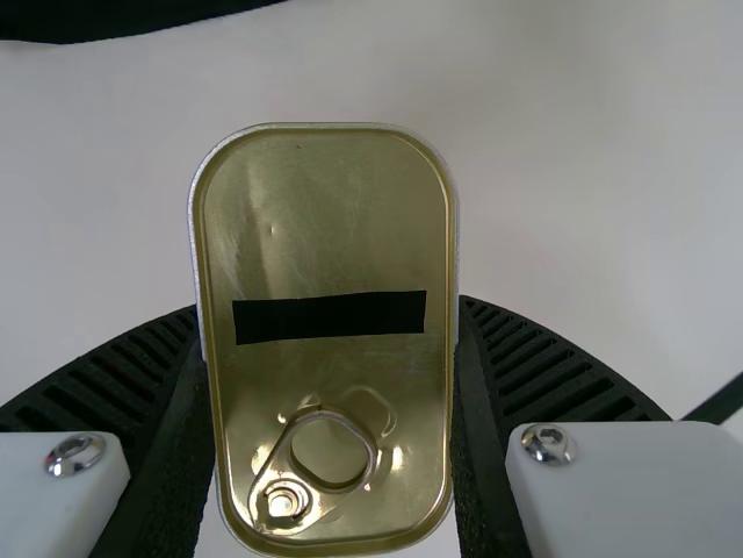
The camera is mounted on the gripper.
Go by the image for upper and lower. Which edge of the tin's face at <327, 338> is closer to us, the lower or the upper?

the upper edge

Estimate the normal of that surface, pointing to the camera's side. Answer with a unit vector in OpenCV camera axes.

[0.12, 0.11, -0.99]

